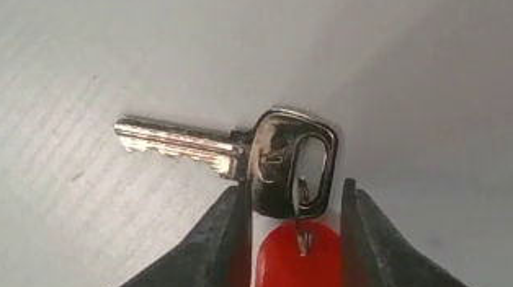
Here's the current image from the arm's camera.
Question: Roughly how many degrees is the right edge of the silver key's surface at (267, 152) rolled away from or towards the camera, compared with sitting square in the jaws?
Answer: 11° towards

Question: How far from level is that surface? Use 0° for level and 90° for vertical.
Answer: 3°

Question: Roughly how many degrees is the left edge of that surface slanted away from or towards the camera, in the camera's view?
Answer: 13° away

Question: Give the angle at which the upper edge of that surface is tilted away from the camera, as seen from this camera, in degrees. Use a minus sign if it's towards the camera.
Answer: -4

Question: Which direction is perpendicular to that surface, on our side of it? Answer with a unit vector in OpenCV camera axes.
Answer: (-0.24, 0.06, -0.97)

